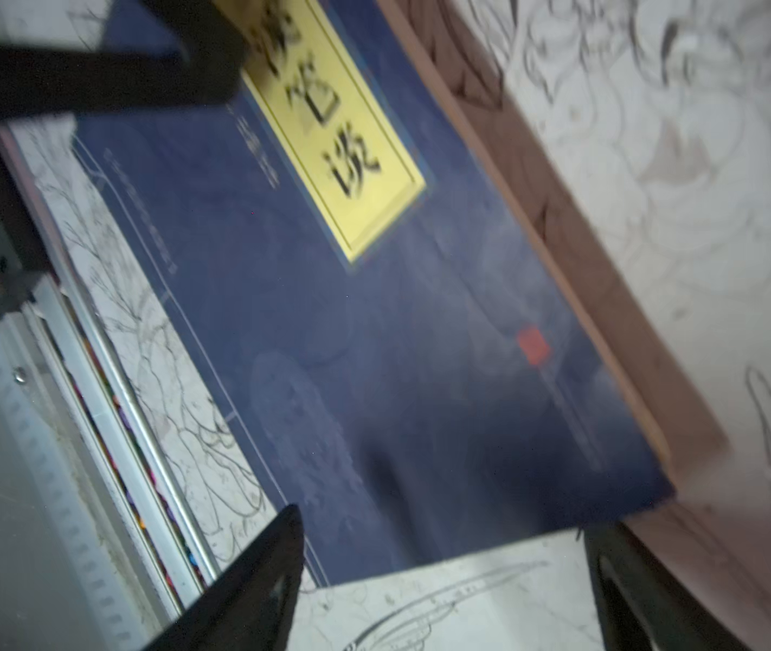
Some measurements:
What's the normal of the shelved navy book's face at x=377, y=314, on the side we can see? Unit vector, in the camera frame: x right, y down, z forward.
(-0.57, 0.22, -0.79)

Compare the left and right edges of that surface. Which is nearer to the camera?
the right edge

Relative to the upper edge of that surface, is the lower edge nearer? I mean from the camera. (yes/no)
no

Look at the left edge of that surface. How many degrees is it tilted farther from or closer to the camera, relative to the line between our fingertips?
27° farther from the camera

